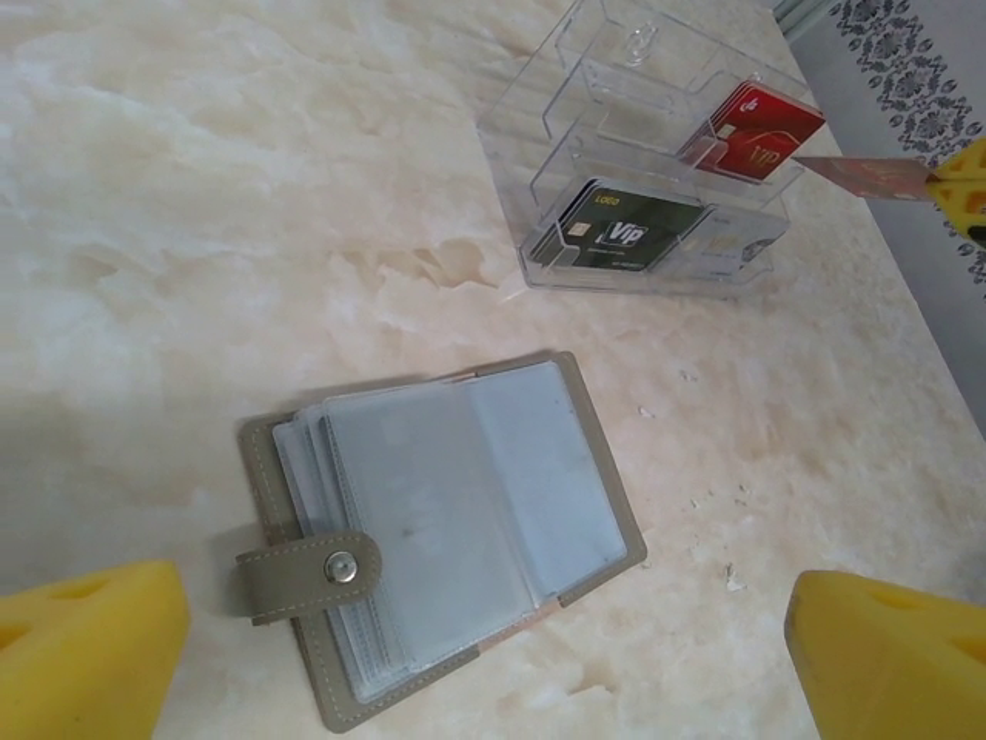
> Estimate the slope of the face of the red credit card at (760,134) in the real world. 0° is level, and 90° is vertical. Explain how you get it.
Normal (right, down, forward): (0.38, 0.82, -0.43)
Up: (0.55, -0.38, -0.75)
Result: 78°
